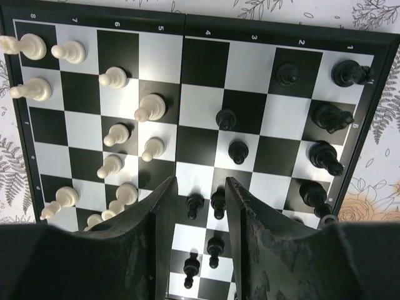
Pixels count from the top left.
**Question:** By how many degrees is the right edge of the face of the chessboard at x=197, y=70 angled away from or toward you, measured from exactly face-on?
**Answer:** toward me by 8°

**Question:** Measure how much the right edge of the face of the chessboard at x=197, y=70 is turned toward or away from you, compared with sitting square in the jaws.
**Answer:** toward me by 6°

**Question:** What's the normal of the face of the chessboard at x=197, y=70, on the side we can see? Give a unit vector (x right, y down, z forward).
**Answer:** [-0.12, 0.35, -0.93]

